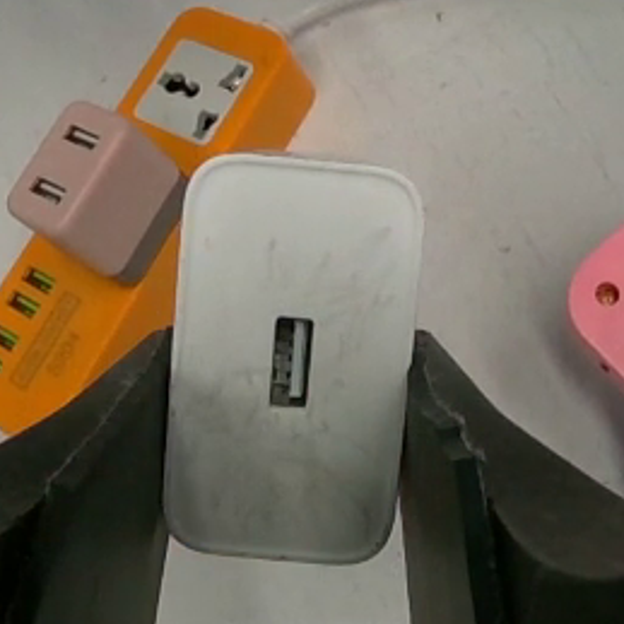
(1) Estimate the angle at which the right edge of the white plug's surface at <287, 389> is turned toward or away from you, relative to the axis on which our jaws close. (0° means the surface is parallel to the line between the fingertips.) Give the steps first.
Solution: Normal (right, down, forward): [0.01, 0.11, -0.99]
Line between the fingertips: [1.00, 0.01, -0.02]
Result: Away by 2 degrees.
